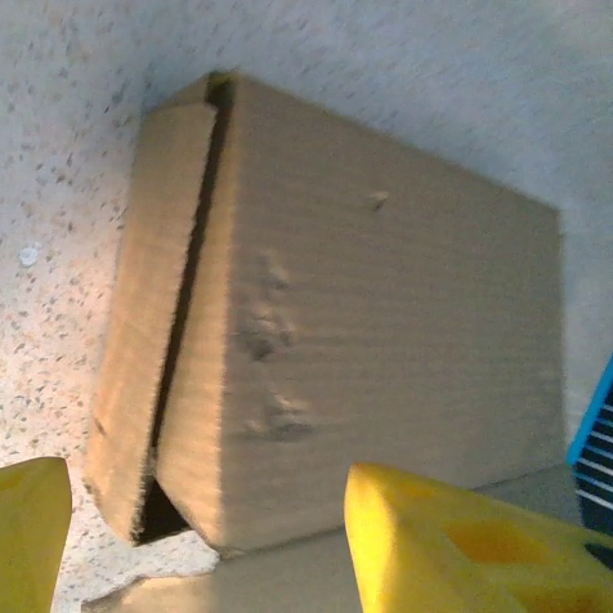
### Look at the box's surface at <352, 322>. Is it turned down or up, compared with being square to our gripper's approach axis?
Up

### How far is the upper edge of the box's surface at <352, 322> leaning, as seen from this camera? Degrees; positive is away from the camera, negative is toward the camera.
-4

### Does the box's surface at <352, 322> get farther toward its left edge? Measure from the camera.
Nope

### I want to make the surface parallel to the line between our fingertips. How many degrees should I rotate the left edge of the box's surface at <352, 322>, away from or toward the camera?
Turn it away from the camera by 37°

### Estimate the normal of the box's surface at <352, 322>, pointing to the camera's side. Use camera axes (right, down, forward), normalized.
(0.74, 0.02, -0.67)

